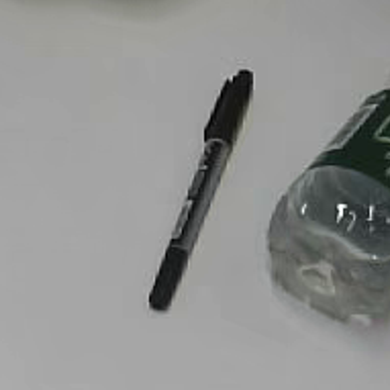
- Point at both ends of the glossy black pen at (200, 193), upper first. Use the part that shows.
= (245, 71) and (157, 310)
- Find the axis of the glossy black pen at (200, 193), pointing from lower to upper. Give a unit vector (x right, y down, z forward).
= (0.28, -0.74, 0.62)
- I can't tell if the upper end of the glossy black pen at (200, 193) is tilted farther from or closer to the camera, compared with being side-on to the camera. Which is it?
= farther
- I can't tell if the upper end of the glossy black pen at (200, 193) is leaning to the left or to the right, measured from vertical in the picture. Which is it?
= right
